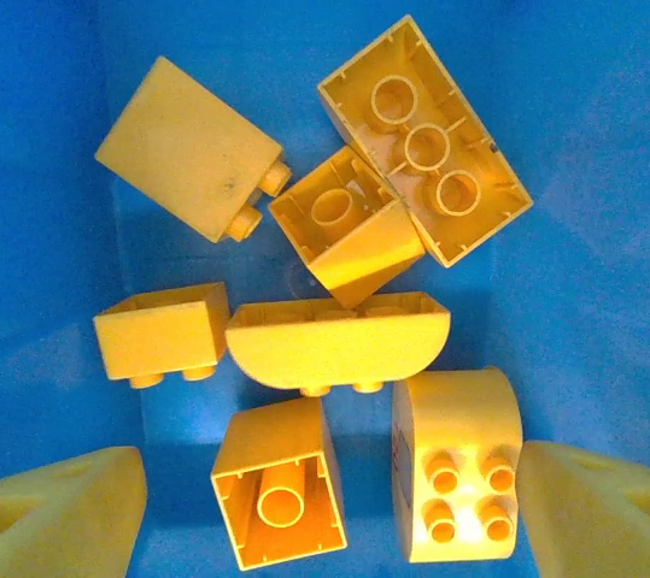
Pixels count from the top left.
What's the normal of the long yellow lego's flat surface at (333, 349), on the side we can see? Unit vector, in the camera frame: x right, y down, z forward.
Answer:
[0.02, 0.23, -0.97]
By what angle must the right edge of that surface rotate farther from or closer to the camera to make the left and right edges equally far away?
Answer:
turn it 3° closer to the camera
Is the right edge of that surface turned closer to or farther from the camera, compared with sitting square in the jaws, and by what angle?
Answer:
2° farther
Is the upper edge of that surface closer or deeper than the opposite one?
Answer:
closer
